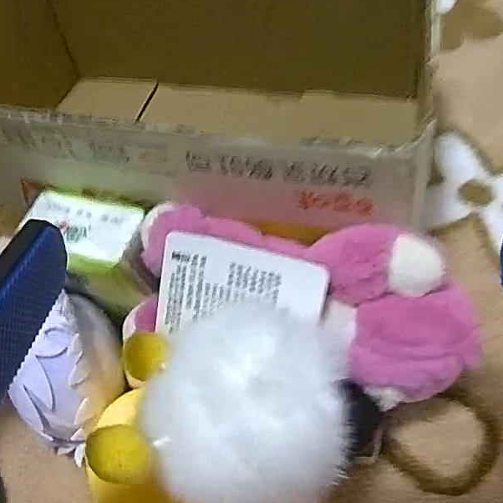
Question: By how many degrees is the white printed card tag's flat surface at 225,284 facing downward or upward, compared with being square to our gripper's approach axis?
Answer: up by 32°

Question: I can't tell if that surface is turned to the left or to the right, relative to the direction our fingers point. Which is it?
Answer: left

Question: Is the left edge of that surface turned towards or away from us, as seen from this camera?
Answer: away

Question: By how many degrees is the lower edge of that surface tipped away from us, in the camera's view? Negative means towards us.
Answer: 6

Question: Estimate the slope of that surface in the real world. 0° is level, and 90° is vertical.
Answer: 34°

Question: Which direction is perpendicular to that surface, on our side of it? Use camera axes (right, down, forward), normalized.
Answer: [-0.23, 0.04, -0.97]

